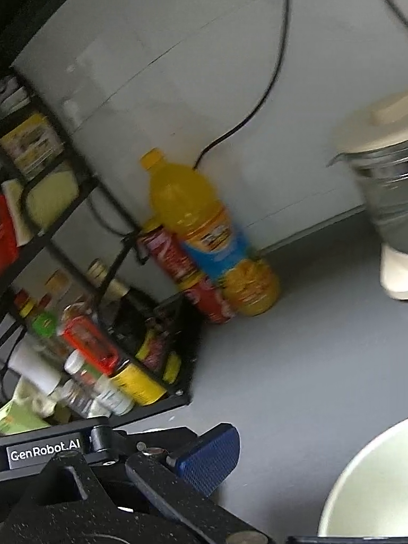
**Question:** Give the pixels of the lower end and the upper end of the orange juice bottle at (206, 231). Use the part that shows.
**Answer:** (268, 309) and (148, 152)

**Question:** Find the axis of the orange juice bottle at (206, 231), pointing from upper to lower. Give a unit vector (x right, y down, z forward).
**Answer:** x=0.62, y=0.73, z=0.30

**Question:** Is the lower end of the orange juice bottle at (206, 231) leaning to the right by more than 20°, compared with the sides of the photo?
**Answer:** Yes

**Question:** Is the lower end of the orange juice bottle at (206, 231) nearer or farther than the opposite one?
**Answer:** Farther

